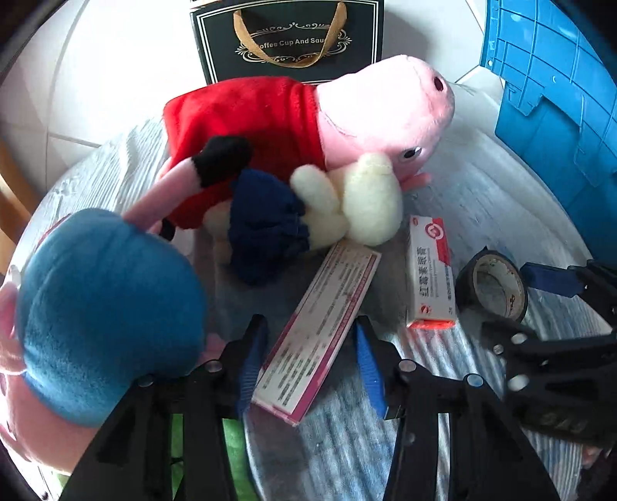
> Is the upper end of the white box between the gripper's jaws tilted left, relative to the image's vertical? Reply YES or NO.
NO
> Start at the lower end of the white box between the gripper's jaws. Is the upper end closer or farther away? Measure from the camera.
farther away
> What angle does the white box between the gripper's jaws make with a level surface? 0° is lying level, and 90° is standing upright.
1 degree
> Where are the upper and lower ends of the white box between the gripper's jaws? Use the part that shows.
(361, 244) and (268, 412)
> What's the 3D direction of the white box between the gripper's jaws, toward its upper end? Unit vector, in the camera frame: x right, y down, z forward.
x=0.48, y=-0.75, z=0.46
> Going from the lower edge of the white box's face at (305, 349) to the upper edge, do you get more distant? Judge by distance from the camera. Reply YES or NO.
YES
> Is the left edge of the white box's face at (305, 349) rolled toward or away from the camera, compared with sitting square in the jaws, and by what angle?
2 degrees away
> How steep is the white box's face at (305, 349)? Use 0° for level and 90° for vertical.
2 degrees
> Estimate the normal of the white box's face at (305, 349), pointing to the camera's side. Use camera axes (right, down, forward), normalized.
x=-0.02, y=-0.54, z=-0.84
